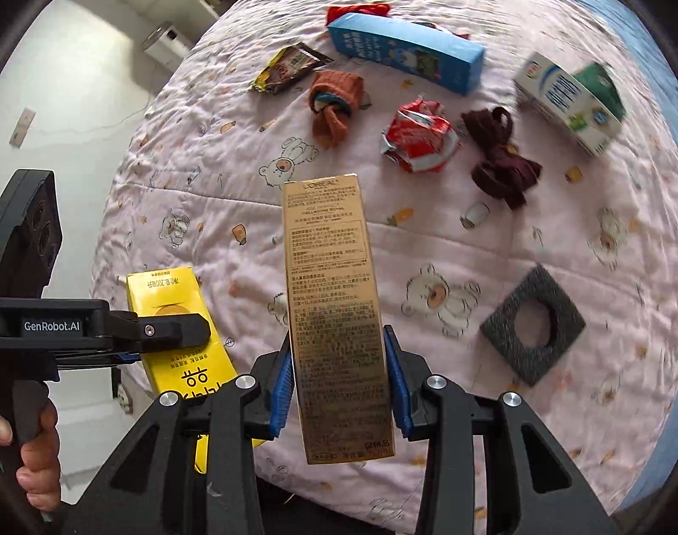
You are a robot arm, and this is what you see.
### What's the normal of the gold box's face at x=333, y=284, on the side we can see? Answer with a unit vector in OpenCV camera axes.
(-0.05, -0.27, -0.96)

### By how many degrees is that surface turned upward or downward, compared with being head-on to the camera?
12 deg upward

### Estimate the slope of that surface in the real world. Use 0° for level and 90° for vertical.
15 deg

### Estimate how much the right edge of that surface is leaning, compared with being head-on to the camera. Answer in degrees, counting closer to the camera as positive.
4

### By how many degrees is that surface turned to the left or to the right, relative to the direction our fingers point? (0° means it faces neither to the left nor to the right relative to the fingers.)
4 deg to the left

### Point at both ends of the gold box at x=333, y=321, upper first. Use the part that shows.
x=317, y=177 and x=350, y=463

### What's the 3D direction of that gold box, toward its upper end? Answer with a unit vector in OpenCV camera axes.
(-0.12, -0.95, 0.29)

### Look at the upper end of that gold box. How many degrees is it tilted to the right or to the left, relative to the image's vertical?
7 deg to the left

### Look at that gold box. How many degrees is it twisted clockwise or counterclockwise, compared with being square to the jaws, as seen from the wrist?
8 deg counterclockwise

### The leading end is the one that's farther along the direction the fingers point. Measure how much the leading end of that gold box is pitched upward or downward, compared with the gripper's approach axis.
58 deg upward

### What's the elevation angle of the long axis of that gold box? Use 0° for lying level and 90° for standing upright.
7 deg

